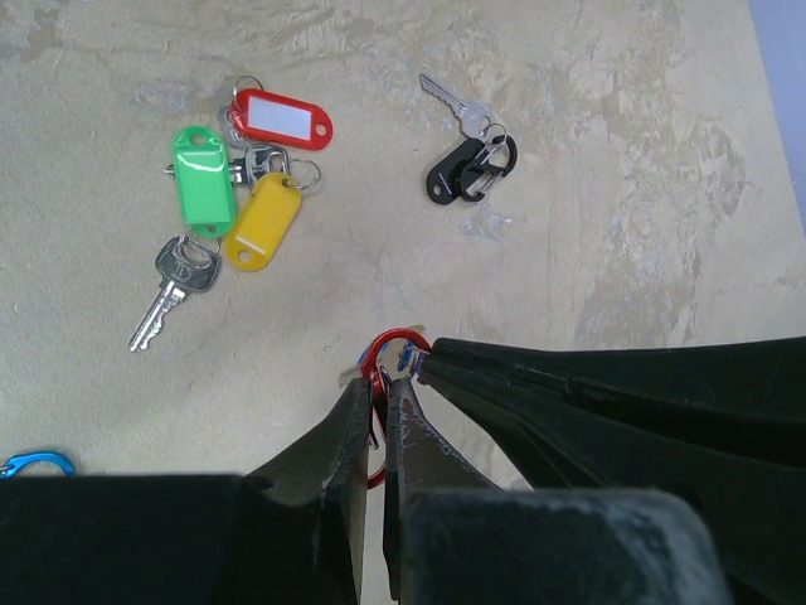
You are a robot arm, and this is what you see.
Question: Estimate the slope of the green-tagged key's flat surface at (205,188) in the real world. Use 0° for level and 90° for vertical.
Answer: 3°

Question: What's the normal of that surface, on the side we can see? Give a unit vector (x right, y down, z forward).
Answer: (0.42, -0.04, -0.91)

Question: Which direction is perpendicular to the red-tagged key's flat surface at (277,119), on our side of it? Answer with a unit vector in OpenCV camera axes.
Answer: (0.51, 0.00, -0.86)

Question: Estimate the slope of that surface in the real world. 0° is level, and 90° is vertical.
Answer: 4°

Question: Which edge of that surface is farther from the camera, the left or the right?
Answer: right

